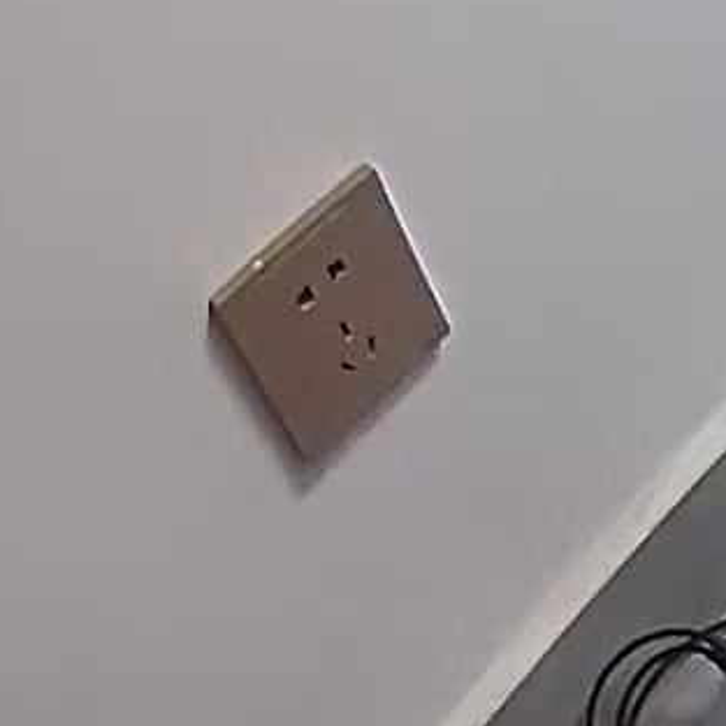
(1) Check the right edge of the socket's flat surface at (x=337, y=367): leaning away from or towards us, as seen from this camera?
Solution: away
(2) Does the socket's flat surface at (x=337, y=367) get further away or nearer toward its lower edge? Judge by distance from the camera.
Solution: further away
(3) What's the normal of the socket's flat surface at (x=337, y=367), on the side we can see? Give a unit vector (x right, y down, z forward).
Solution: x=0.46, y=0.30, z=-0.83
